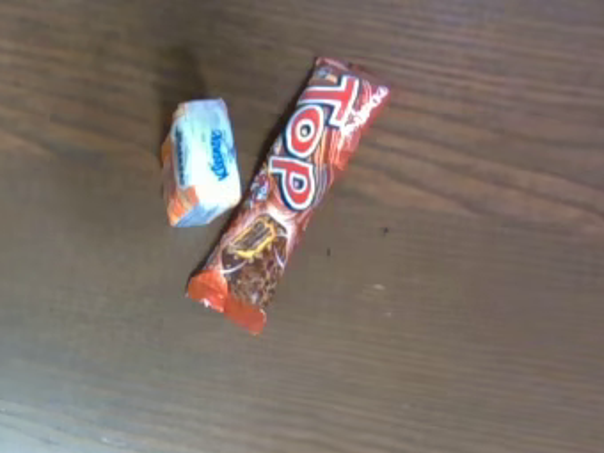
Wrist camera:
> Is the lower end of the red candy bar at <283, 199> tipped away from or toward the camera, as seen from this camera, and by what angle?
Toward the camera by 24°.
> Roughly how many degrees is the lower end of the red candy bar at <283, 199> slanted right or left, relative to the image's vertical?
Left by 31°.
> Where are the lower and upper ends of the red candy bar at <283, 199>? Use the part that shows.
<214, 312> and <362, 69>
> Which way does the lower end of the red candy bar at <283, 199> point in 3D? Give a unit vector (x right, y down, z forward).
x=-0.45, y=0.81, z=-0.37
